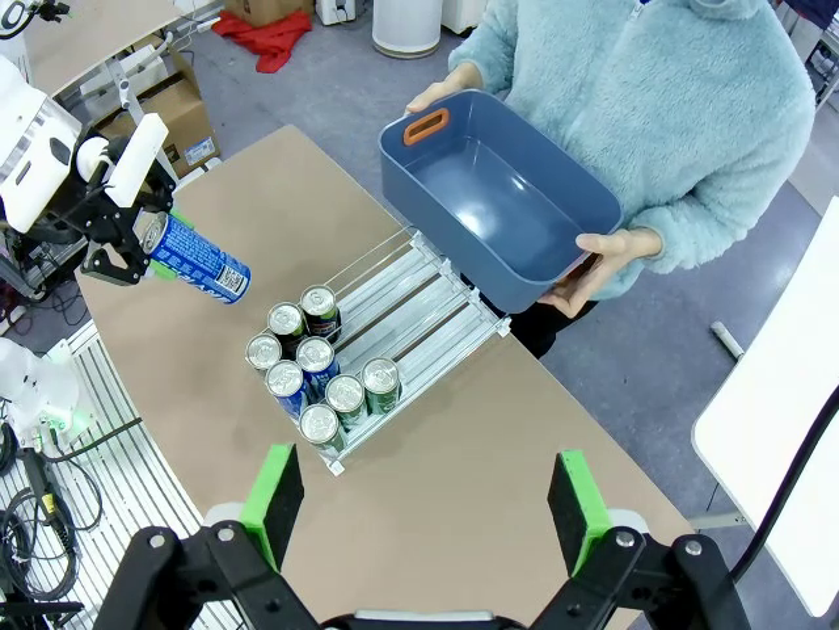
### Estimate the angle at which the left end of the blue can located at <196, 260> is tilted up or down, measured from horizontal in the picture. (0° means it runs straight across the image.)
32° up.

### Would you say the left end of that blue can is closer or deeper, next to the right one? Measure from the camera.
Closer.

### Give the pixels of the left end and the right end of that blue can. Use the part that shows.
<147, 229> and <245, 290>

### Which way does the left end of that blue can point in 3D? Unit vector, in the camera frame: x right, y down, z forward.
[-0.39, -0.36, -0.85]

